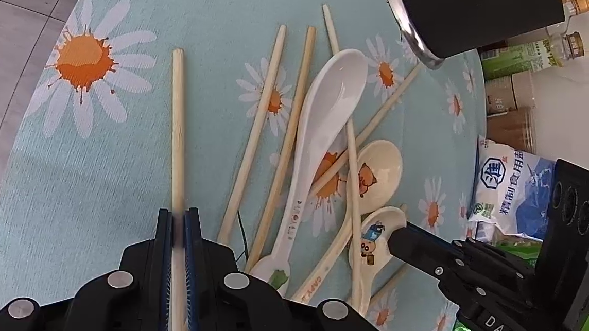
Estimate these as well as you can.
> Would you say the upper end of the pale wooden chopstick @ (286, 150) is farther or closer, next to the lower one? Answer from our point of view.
Farther.
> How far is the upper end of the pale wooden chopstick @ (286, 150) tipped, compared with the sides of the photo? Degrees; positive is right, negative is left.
14
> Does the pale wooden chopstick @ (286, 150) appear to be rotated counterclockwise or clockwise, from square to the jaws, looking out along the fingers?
Clockwise.
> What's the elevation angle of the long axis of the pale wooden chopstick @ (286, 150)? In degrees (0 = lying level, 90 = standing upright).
1 deg.
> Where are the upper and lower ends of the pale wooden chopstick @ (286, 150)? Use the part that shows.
(312, 26) and (249, 272)
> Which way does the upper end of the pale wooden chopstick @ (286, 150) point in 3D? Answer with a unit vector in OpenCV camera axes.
[0.24, -0.94, 0.26]
